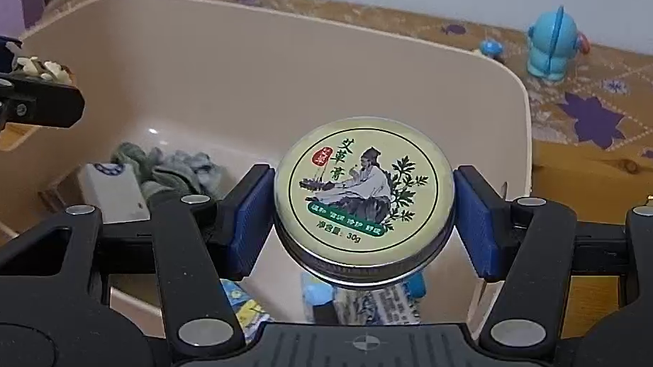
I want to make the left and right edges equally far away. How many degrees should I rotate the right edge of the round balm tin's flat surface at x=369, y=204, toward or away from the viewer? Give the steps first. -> Normal (right, down, forward): [-0.09, -0.46, -0.89]
Result: turn it 1° away from the viewer
